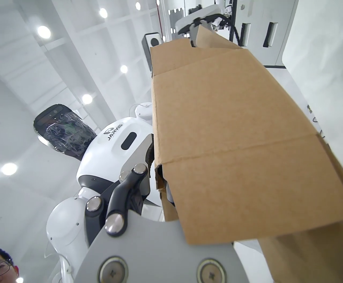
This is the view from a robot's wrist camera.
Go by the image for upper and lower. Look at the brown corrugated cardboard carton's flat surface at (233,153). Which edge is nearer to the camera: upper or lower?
lower
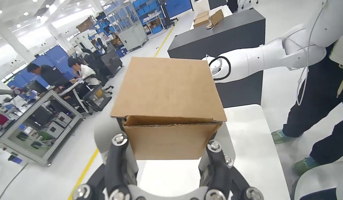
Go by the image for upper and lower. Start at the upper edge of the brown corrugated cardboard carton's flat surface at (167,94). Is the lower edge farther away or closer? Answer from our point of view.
closer
